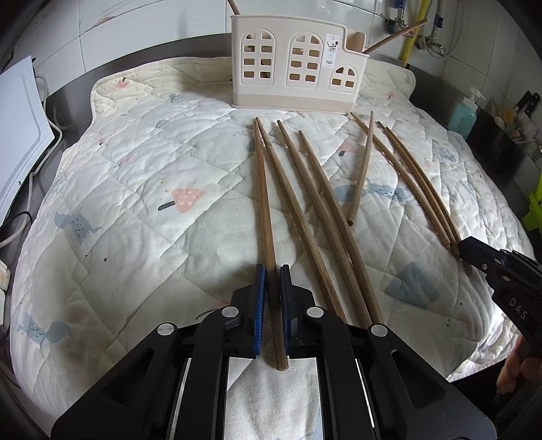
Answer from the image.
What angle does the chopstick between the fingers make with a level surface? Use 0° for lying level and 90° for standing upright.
2°

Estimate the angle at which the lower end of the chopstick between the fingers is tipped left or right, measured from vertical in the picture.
6° right

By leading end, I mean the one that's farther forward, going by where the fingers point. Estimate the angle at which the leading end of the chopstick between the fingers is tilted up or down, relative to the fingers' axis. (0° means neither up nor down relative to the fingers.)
40° up

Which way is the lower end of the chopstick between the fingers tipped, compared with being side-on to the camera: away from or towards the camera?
Towards

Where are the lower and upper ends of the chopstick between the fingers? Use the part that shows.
(282, 370) and (256, 121)

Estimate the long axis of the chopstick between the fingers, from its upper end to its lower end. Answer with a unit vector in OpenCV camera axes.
(0.09, 0.82, -0.57)

